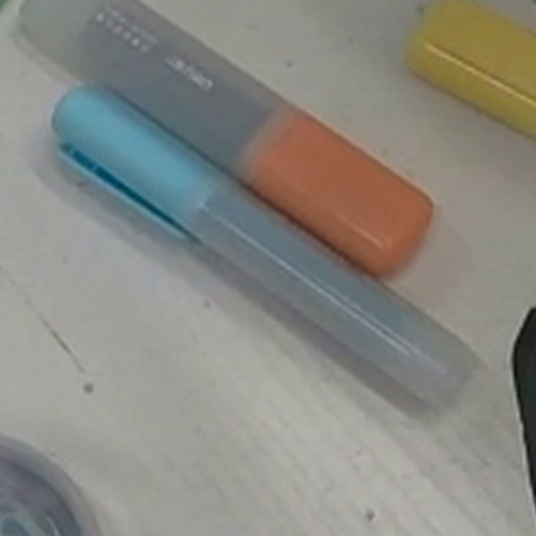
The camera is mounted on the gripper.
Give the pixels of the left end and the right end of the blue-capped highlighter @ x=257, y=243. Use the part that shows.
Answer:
x=58, y=103 and x=460, y=386
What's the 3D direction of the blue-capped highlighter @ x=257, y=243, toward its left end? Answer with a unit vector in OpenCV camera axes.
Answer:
[-0.81, -0.58, 0.07]
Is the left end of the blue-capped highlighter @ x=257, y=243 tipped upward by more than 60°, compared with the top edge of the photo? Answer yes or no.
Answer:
No
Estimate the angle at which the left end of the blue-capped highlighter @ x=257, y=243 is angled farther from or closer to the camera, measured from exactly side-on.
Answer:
Farther by 5°
